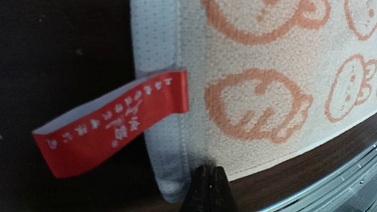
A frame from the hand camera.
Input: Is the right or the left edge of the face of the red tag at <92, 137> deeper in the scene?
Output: Right
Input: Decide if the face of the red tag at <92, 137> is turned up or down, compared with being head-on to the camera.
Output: Down
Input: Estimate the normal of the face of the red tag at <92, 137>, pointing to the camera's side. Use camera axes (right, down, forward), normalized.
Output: x=0.64, y=0.33, z=-0.69
